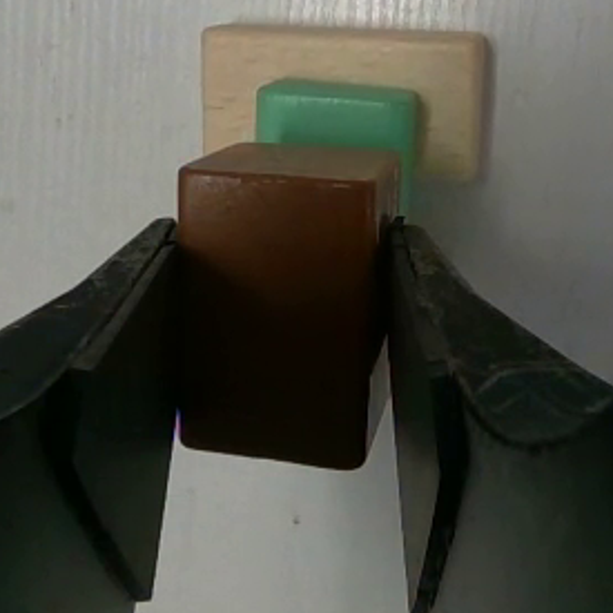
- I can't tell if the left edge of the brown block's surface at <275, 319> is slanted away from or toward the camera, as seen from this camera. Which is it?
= away from the camera
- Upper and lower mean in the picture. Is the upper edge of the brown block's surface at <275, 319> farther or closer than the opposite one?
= closer
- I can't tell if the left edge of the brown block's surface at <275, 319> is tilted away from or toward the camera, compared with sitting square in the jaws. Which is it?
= away from the camera
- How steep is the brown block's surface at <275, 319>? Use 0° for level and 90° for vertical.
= 8 degrees
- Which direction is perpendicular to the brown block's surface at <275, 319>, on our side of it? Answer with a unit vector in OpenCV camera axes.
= [-0.17, 0.27, -0.95]
